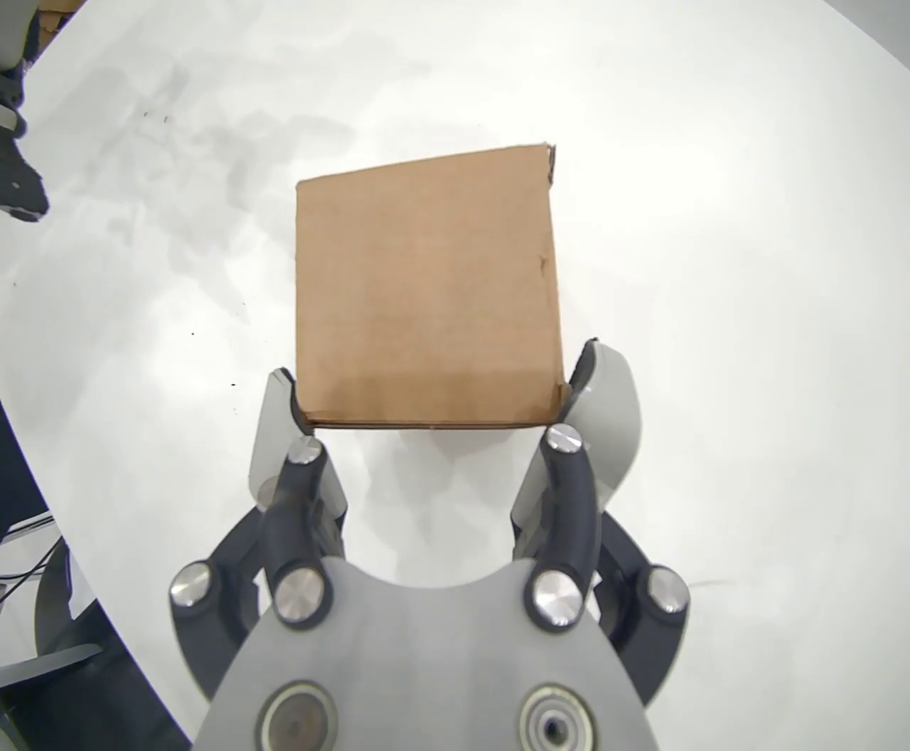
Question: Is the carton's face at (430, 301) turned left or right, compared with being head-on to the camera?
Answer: left

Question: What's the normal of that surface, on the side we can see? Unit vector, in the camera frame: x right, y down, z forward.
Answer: (-0.11, -0.01, -0.99)

